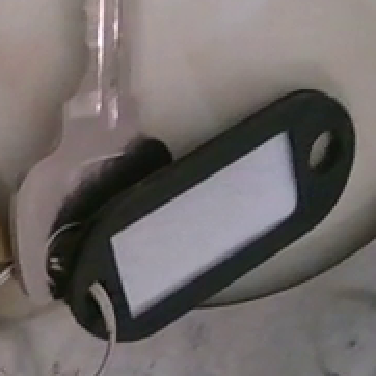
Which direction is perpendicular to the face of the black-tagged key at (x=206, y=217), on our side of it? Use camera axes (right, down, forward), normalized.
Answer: (0.55, 0.34, -0.76)
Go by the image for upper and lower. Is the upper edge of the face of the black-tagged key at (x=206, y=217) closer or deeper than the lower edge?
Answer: Closer.
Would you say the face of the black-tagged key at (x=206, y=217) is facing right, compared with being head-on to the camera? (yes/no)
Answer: Yes.
